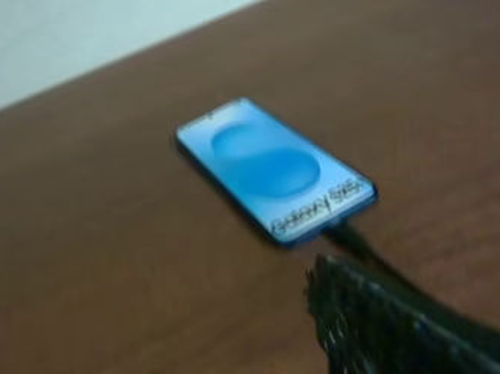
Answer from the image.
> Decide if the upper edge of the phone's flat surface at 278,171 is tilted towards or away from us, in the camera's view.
away
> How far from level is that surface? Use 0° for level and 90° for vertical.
1°
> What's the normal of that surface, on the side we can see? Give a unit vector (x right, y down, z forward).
[-0.18, -0.72, -0.67]
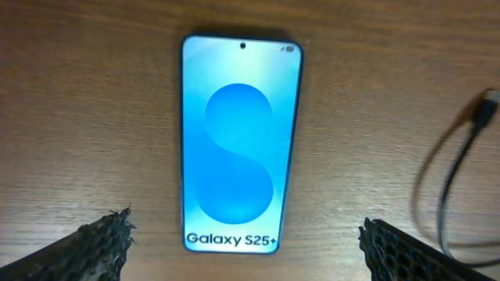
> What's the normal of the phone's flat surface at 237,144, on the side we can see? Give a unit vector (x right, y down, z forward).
[0.04, 0.29, -0.96]
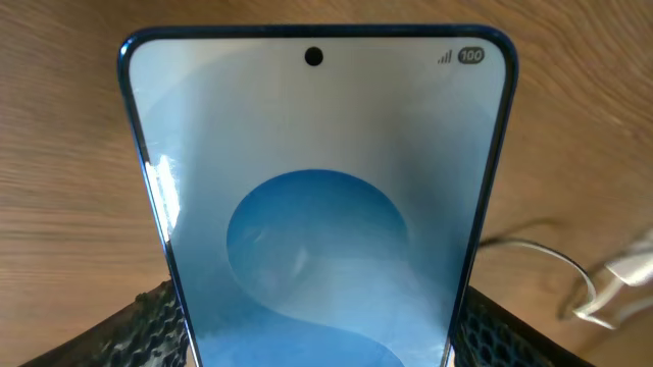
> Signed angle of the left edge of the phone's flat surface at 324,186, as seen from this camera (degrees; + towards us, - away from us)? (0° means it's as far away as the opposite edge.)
0
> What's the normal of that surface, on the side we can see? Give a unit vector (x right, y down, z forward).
[0.01, 0.40, -0.92]
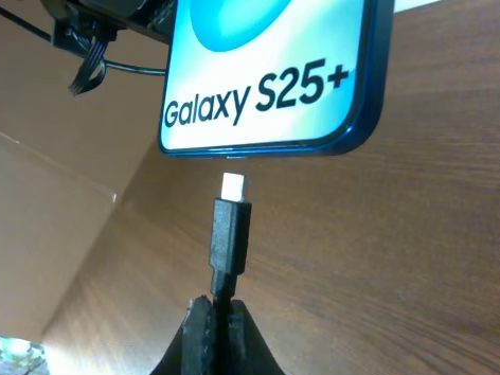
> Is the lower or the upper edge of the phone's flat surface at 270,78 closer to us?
lower
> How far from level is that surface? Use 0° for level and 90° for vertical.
23°
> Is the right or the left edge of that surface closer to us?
right
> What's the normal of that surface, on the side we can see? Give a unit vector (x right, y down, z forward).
[-0.69, -0.10, -0.71]
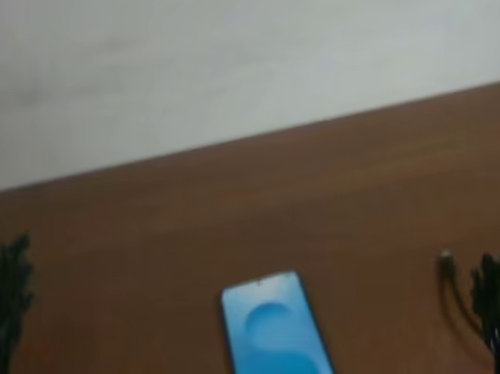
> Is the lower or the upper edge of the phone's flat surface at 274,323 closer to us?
lower
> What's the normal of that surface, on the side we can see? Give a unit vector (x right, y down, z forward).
[-0.15, -0.75, -0.64]
